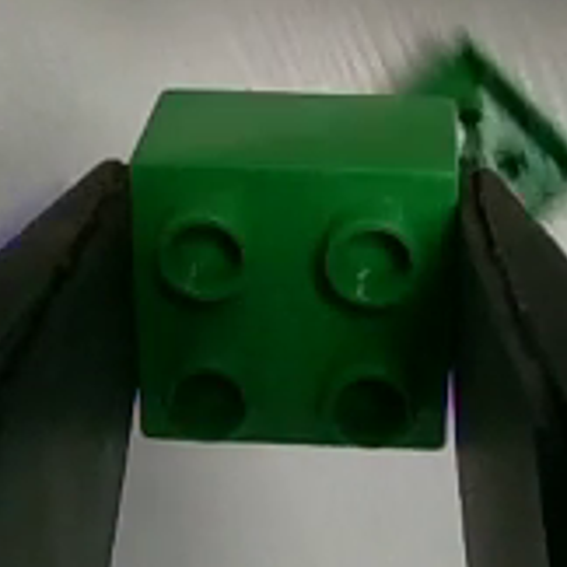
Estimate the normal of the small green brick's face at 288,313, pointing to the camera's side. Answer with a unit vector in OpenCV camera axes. (-0.05, 0.49, -0.87)
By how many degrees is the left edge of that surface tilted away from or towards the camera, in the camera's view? 3° away.
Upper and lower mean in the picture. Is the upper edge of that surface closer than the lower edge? Yes.
